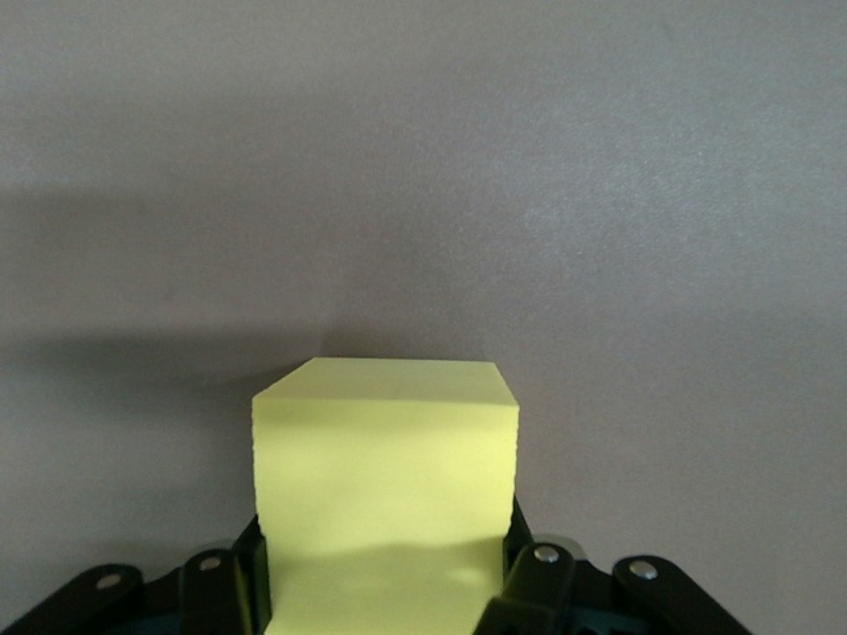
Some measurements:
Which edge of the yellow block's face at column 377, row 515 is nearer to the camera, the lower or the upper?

upper

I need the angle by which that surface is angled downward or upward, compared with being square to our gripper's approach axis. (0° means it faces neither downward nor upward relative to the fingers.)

1 degree down

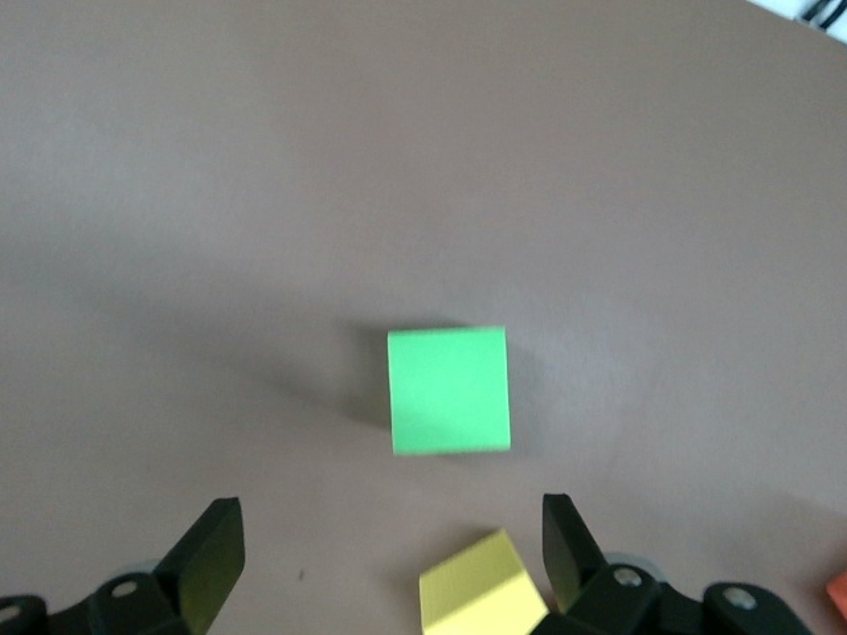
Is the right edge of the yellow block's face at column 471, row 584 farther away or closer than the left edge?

closer

